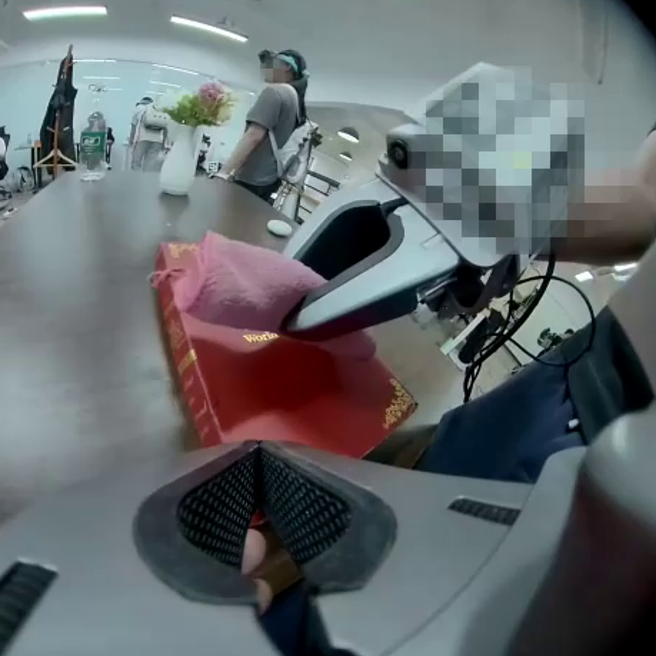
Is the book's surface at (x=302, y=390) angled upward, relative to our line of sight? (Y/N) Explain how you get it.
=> Normal (right, down, forward): [0.45, -0.72, -0.53]
Result: Y
